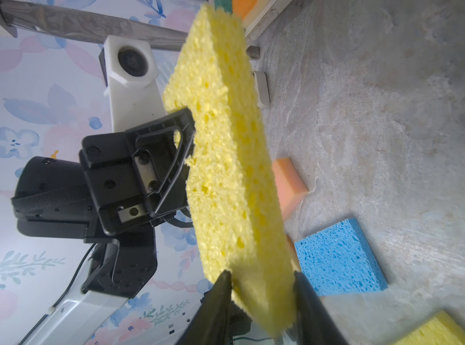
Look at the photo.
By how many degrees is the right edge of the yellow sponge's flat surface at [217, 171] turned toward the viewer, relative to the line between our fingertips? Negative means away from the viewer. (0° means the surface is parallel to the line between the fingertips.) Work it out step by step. Normal (right, down, forward): [-0.86, 0.21, -0.47]
Line between the fingertips: [0.99, 0.00, -0.14]
Result: 52
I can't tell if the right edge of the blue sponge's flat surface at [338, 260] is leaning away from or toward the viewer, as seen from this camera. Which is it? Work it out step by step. Normal (right, down, forward): [-0.93, 0.01, -0.37]
Result: Toward the viewer
